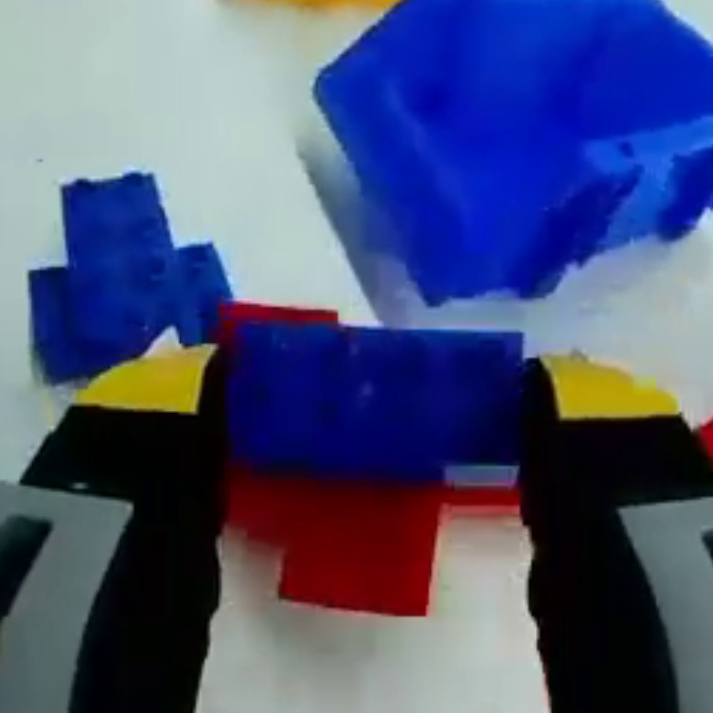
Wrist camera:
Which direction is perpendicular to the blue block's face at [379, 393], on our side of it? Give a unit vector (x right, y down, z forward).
x=-0.03, y=-0.12, z=-0.99

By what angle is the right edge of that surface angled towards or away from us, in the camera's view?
0 deg

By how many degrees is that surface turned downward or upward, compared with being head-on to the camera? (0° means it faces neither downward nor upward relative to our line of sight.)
up by 3 deg

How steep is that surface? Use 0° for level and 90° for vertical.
25 deg

